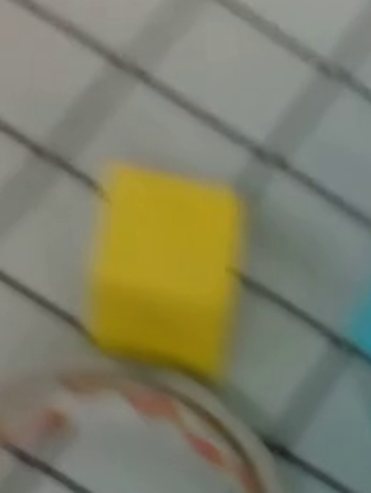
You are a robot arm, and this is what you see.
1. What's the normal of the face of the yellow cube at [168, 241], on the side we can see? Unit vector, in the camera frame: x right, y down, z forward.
(0.06, -0.57, -0.82)
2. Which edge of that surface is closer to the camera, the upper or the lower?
the lower edge
